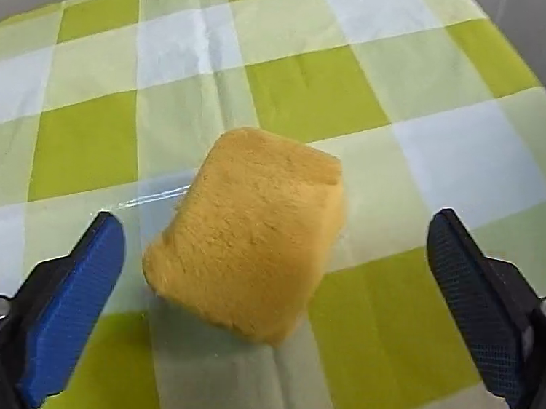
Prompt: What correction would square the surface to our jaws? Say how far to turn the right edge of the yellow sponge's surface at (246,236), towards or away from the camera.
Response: turn it 3° away from the camera

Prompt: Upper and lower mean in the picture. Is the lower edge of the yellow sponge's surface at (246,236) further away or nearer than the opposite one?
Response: nearer

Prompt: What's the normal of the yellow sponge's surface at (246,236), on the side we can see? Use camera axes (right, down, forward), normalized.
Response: (-0.05, -0.45, -0.89)

